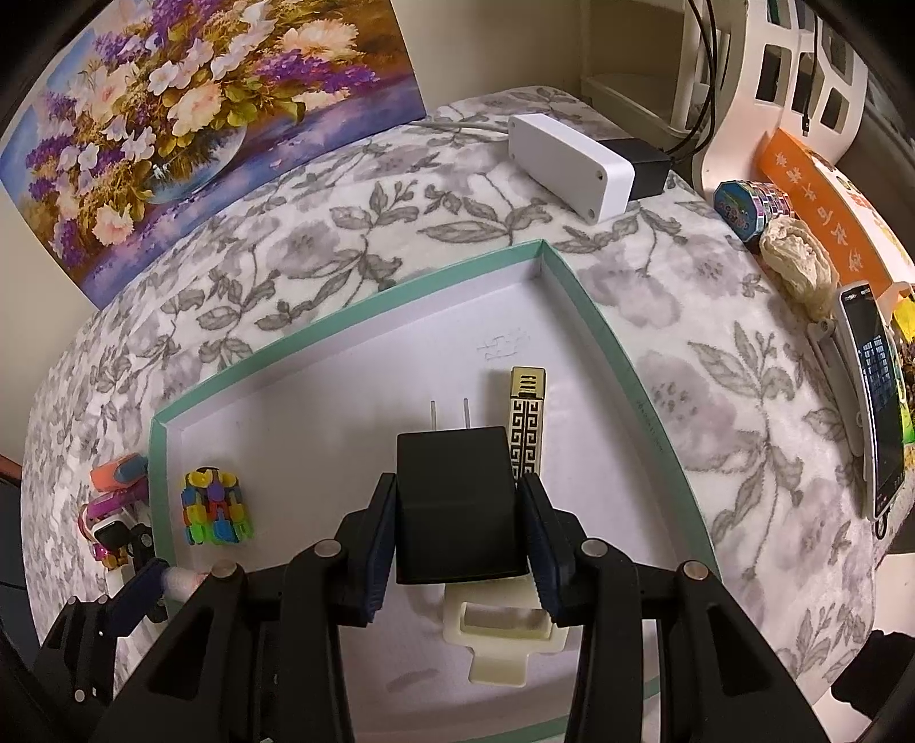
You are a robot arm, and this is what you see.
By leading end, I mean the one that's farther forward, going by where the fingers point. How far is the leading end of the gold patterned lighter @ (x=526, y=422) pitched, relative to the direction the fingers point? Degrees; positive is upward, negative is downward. 53
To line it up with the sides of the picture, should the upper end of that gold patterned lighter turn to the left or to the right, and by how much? Turn it to the left by 1°
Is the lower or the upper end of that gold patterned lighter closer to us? The lower end
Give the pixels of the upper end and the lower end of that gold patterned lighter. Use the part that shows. (x=526, y=366) and (x=524, y=478)
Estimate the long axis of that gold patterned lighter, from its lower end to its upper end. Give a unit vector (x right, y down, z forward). (0.08, -0.90, 0.43)
